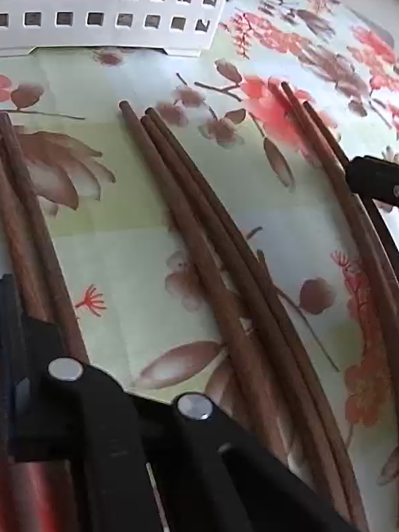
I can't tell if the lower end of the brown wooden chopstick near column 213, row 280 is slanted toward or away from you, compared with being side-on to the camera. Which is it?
toward

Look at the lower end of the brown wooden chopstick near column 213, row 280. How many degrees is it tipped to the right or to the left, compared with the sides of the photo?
24° right

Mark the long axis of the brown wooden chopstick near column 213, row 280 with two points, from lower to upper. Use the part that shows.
column 278, row 464 and column 120, row 103

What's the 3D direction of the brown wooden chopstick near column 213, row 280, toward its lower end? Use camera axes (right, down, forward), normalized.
x=0.42, y=0.85, z=-0.32

